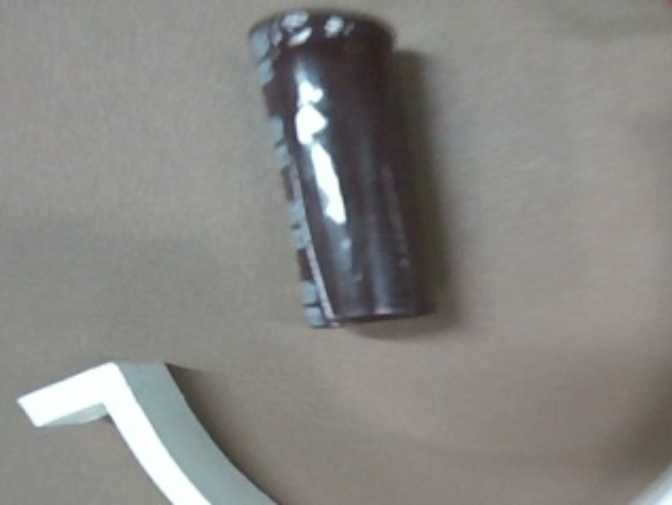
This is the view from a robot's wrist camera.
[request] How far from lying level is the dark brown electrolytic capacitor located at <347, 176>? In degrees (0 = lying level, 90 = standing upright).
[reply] 2°
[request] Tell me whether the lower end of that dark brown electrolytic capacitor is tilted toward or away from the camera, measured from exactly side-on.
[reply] toward the camera
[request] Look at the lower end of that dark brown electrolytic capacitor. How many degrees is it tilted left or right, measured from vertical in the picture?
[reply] 10° right
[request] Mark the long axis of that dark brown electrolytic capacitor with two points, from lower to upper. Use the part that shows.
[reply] <371, 321> and <319, 11>
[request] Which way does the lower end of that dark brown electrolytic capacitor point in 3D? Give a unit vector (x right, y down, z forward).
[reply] [0.12, 0.99, -0.11]
